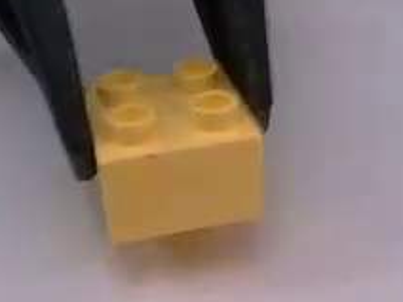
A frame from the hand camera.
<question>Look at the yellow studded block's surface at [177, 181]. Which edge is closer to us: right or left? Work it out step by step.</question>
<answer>Normal (right, down, forward): (0.20, 0.50, -0.84)
Result: The left edge</answer>
